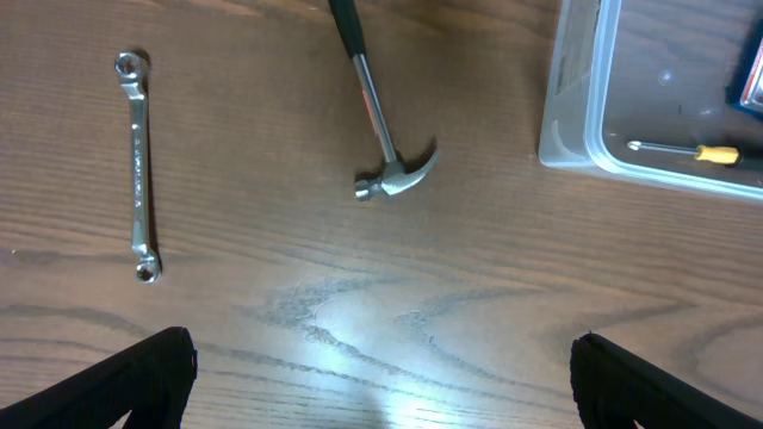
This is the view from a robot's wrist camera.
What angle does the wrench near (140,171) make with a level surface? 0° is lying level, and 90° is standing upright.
2 degrees
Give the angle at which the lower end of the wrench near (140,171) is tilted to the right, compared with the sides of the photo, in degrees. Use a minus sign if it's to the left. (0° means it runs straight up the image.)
2
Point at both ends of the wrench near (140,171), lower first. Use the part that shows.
(144,283) and (135,53)
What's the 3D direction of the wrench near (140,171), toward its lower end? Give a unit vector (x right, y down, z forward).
[0.04, 1.00, 0.00]
